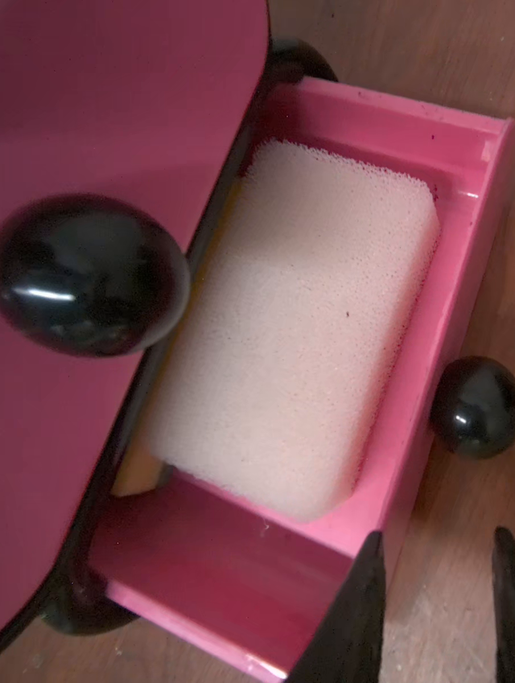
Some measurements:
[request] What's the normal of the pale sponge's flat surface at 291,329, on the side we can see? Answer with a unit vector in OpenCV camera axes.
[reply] [-0.47, -0.15, -0.87]
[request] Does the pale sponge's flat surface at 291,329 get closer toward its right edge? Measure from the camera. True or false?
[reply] true
